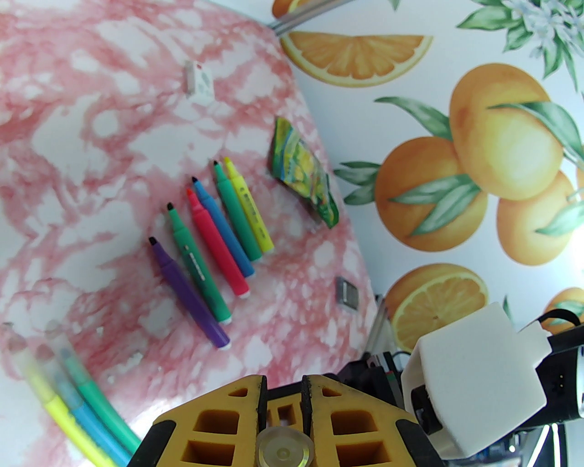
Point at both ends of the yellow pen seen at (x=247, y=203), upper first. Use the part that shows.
(x=226, y=157) and (x=269, y=250)
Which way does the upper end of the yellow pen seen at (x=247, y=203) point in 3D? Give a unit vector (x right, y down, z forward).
[-0.40, -0.89, -0.21]
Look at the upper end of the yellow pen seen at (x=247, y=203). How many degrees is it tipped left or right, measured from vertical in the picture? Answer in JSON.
{"direction": "left", "degrees": 25}
